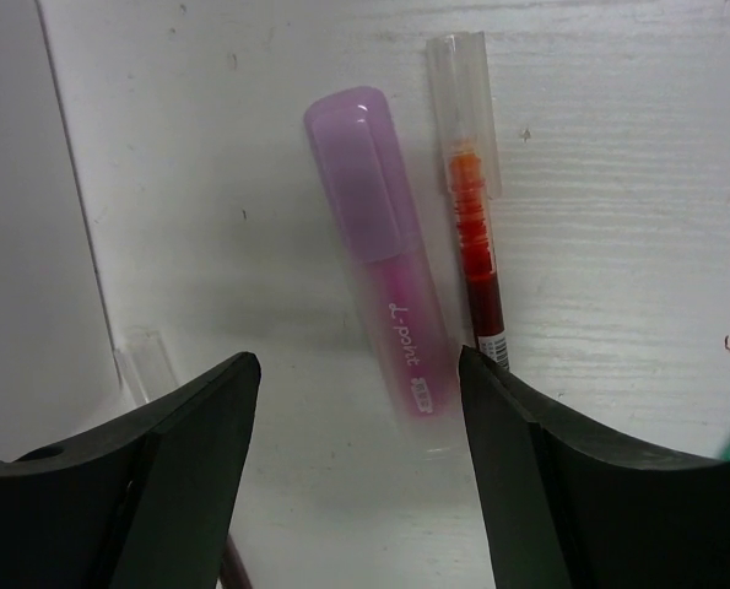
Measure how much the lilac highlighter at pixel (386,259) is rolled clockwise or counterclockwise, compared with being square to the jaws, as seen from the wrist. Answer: 18° counterclockwise
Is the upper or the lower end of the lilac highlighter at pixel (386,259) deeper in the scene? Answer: the lower end
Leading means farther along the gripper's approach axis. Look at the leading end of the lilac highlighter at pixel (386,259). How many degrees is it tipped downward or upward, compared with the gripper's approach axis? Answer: 59° upward
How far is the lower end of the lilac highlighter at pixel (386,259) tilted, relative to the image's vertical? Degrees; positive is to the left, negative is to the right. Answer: -16
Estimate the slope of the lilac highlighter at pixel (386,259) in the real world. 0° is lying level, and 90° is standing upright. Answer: 0°
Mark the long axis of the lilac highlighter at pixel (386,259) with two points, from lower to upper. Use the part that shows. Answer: (433,417) and (338,93)
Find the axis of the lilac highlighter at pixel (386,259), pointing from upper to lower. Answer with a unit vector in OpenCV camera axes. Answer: x=0.29, y=0.91, z=0.31
